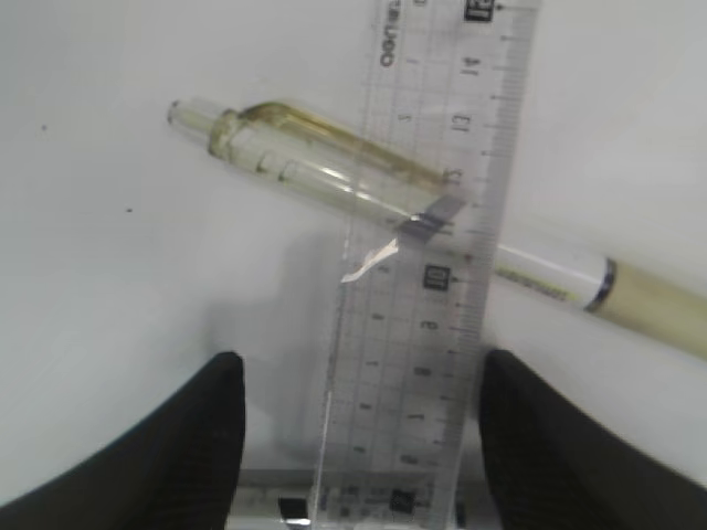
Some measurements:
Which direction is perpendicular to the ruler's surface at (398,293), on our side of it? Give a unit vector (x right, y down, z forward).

[-0.21, 0.16, -0.96]

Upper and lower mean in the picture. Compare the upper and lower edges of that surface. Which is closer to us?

Upper.

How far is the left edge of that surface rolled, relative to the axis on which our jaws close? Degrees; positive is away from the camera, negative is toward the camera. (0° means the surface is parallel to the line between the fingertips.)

12

